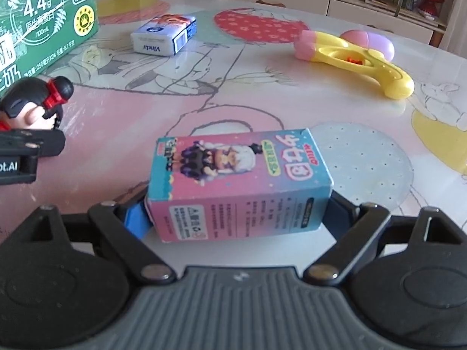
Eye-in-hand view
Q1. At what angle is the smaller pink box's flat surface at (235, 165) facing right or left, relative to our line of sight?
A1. Left by 3 degrees

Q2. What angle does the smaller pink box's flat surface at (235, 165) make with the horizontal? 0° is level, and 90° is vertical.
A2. 6 degrees

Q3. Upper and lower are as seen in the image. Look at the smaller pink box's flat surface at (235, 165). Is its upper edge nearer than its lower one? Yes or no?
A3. No

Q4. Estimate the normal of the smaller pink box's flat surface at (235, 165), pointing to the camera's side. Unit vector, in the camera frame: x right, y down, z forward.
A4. x=-0.04, y=-0.62, z=-0.78

